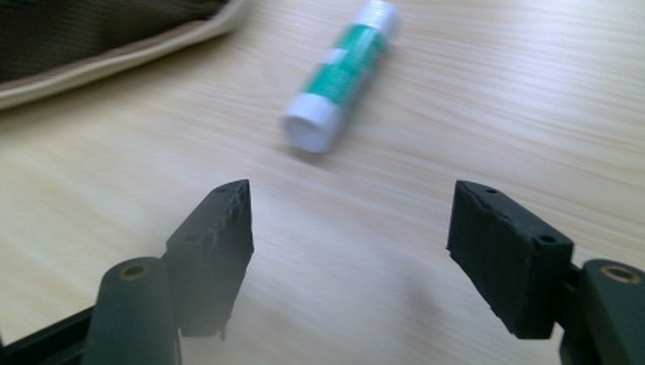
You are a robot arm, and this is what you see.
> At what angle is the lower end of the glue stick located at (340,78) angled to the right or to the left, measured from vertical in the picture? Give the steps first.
Ends: lower (299,146); upper (386,1)
Result: 31 deg to the left
